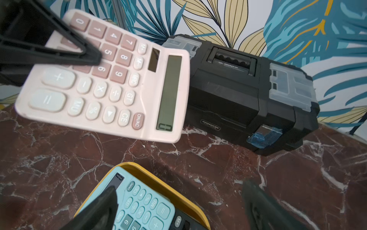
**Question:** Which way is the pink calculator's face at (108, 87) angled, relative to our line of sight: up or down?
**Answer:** up

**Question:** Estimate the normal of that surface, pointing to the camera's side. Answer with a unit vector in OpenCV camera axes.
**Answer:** x=0.43, y=-0.24, z=-0.87

